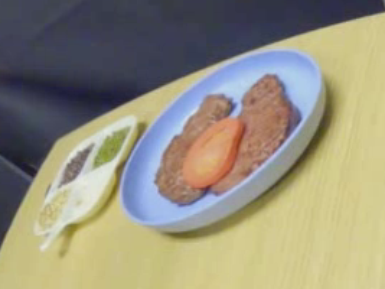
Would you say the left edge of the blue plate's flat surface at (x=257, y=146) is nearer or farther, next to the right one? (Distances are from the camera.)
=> farther
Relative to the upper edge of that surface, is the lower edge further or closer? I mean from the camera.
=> closer
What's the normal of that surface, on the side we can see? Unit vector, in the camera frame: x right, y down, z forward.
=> [-0.64, -0.60, -0.48]
